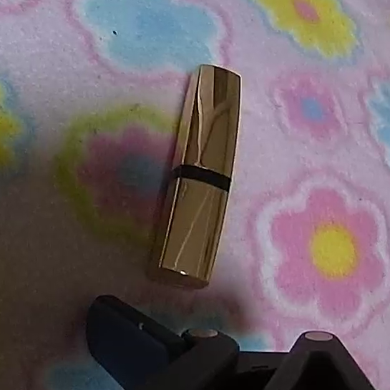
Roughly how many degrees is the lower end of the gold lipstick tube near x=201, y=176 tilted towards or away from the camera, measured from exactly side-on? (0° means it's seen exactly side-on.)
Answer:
23 degrees towards the camera.
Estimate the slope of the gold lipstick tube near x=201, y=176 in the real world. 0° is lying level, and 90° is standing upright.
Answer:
8 degrees.
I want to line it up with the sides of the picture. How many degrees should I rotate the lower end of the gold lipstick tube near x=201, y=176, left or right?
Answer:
Turn it 11 degrees right.
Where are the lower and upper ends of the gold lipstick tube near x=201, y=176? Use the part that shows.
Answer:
x=176, y=285 and x=217, y=66
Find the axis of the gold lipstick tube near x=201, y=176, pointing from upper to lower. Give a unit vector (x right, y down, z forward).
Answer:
x=-0.19, y=0.92, z=-0.34
